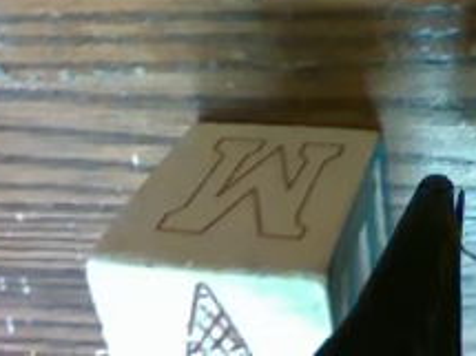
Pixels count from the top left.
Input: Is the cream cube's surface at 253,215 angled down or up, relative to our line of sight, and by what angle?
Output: 44 deg up
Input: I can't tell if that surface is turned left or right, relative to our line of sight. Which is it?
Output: Left
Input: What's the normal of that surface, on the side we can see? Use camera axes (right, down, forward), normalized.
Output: [-0.21, -0.72, -0.66]
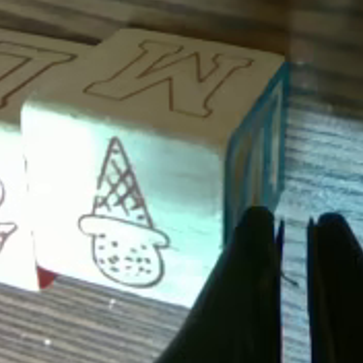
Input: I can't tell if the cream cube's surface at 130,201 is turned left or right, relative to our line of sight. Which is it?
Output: Left
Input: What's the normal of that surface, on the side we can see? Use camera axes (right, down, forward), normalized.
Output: [-0.40, 0.47, -0.78]
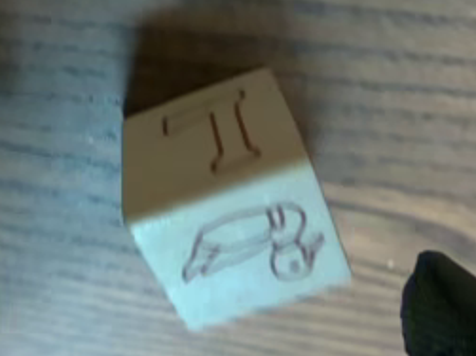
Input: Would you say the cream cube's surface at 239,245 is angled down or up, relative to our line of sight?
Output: Down
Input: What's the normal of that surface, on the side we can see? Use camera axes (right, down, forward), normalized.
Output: [0.14, 0.61, -0.78]
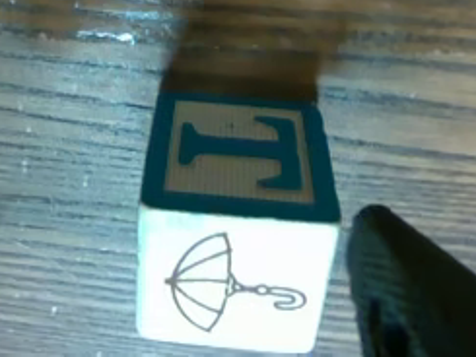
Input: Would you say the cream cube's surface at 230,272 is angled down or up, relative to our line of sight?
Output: Down
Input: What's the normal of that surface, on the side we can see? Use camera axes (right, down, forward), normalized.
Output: [0.00, 0.64, -0.77]
